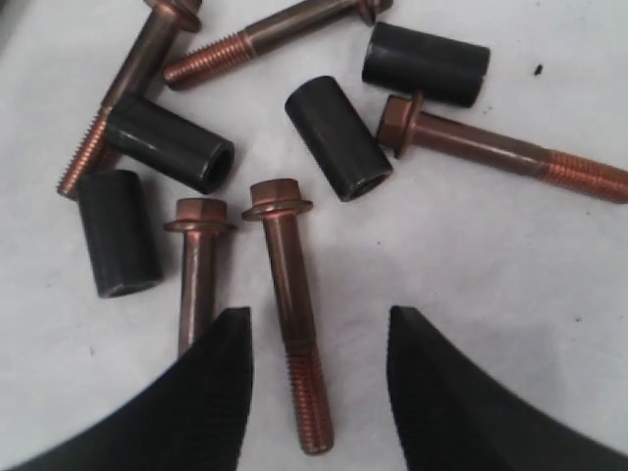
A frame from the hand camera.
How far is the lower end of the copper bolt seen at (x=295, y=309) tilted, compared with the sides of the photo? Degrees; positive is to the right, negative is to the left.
9
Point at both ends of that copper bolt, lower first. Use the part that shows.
(x=319, y=454) and (x=274, y=180)
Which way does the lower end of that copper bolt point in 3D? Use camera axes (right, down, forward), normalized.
[0.17, 0.98, -0.04]
